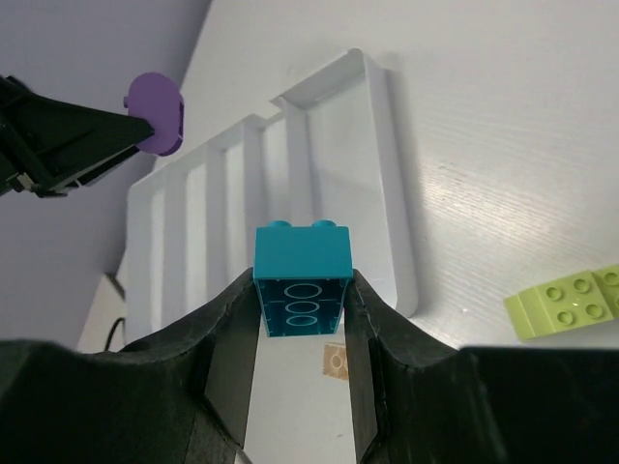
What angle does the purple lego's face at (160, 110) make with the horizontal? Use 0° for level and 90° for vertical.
61 degrees
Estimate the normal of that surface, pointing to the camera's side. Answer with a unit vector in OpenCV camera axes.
x=0.25, y=0.29, z=-0.92
